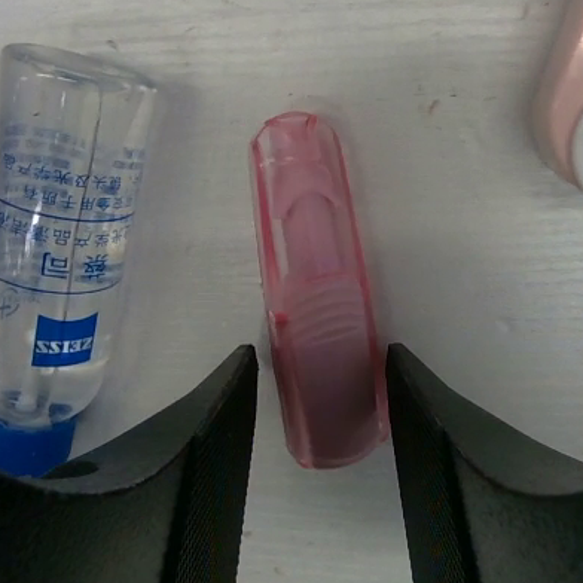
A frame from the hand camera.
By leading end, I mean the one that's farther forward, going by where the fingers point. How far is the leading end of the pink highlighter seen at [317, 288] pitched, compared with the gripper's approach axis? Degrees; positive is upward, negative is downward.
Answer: 48
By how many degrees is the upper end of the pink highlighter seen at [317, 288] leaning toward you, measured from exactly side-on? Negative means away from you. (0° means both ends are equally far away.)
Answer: 10
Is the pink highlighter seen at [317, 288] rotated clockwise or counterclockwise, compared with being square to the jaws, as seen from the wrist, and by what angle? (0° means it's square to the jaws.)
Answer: CCW by 11°.
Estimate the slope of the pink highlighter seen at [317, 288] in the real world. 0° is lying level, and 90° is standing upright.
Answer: 8°.
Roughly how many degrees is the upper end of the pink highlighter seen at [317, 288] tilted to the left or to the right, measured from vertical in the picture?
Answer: Left by 9°.
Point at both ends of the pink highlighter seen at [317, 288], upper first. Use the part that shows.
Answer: [290, 112] and [344, 466]
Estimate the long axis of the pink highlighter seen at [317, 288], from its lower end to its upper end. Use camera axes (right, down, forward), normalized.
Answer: [-0.15, -0.98, -0.16]
